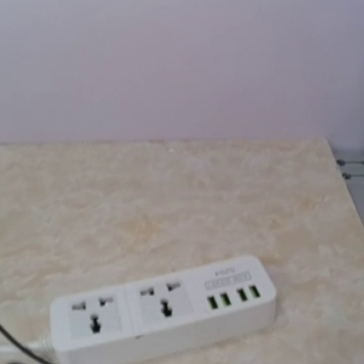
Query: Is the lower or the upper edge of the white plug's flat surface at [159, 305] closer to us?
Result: the lower edge
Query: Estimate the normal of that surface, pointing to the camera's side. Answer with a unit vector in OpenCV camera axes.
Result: [-0.06, -0.81, -0.58]
